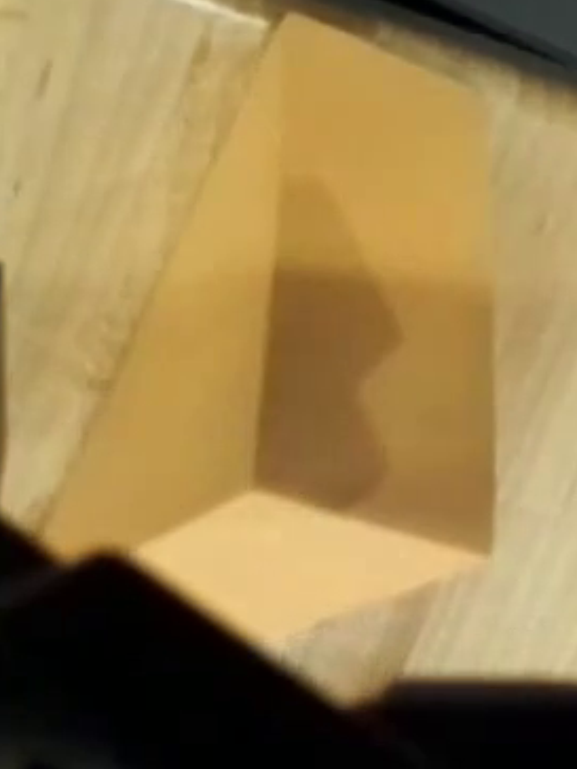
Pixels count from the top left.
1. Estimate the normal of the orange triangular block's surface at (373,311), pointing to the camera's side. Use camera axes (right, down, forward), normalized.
(0.50, -0.31, -0.81)
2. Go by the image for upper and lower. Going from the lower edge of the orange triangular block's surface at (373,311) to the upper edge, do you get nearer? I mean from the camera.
no
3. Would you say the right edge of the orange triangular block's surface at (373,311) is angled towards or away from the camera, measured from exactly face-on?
away from the camera
